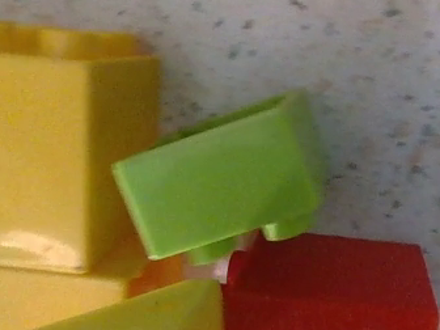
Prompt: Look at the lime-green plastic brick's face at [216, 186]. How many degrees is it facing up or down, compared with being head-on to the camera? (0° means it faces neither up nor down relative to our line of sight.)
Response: 16 deg down

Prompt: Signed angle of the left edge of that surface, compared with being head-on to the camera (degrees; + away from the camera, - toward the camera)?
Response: 16

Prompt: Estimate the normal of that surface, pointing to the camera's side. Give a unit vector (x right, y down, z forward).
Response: (-0.26, 0.23, -0.94)

